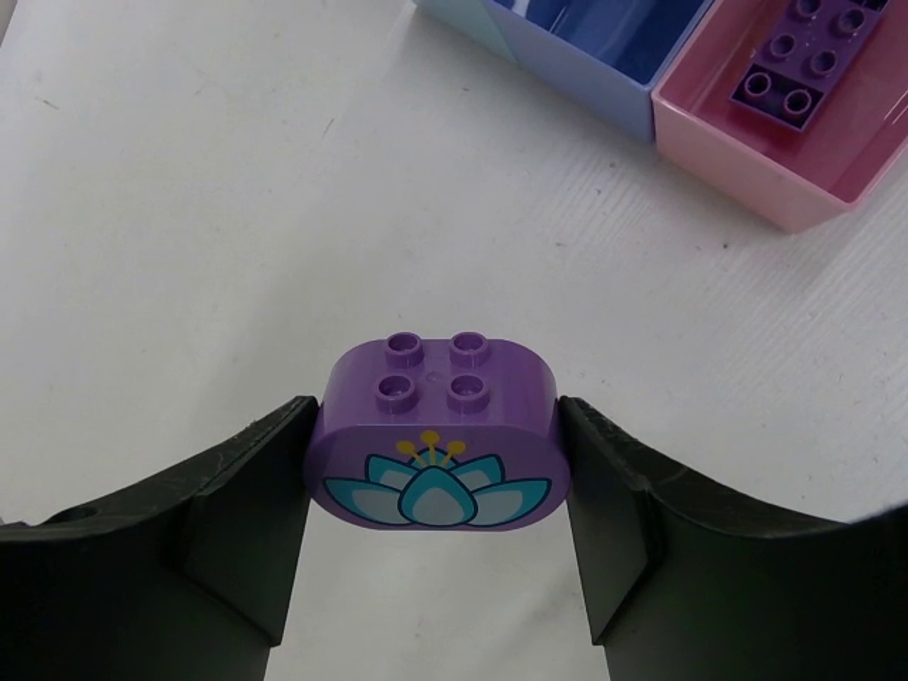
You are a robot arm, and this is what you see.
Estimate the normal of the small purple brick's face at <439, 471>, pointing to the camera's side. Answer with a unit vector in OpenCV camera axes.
x=-0.03, y=0.57, z=-0.82

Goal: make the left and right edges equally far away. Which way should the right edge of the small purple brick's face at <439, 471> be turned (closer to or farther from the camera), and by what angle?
Turn it farther from the camera by 5 degrees.

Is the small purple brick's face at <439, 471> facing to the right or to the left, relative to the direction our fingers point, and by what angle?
Left by 2 degrees.

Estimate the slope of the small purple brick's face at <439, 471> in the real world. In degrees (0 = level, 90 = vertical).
36 degrees.

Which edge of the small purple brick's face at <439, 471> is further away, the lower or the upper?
Lower.

